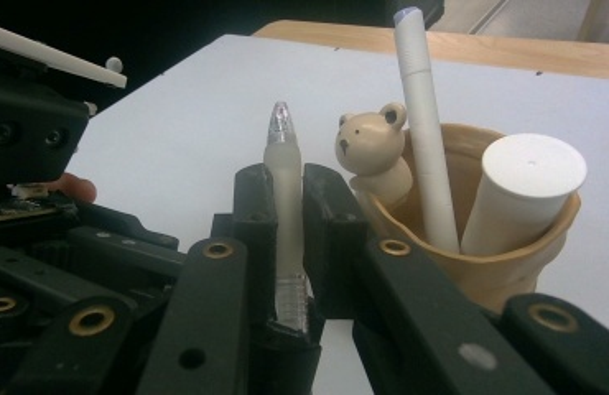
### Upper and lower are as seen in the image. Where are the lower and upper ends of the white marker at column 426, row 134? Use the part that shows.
column 445, row 253 and column 405, row 9

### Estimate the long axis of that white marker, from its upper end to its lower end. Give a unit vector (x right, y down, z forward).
(0.15, 0.99, 0.00)

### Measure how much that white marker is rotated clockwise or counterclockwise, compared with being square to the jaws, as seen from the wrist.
Counterclockwise by 9 degrees

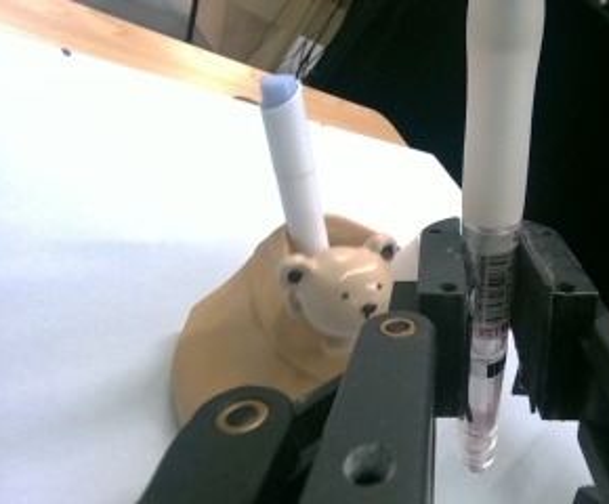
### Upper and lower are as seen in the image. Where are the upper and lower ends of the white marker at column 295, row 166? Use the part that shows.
column 277, row 73 and column 311, row 252

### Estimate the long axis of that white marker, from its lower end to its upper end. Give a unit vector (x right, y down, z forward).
(-0.16, -0.85, -0.50)

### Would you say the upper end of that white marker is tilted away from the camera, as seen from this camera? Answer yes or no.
No

